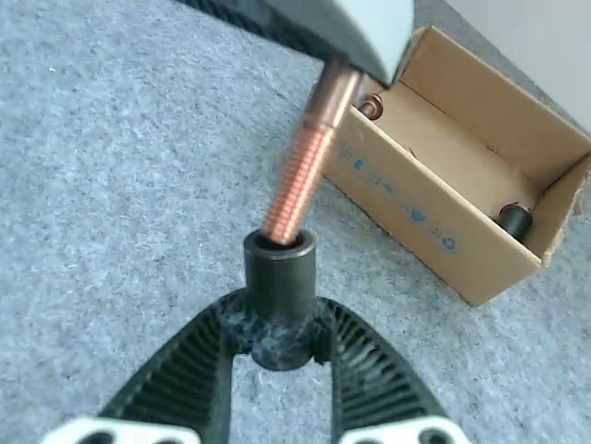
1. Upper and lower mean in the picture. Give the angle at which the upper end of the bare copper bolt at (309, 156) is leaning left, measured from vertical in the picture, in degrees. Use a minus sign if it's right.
-22
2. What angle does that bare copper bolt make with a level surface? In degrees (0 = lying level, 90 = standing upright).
45°.
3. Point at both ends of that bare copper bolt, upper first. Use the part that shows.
(346, 63) and (274, 242)
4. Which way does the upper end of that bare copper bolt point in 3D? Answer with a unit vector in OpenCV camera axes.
x=0.37, y=-0.92, z=-0.12
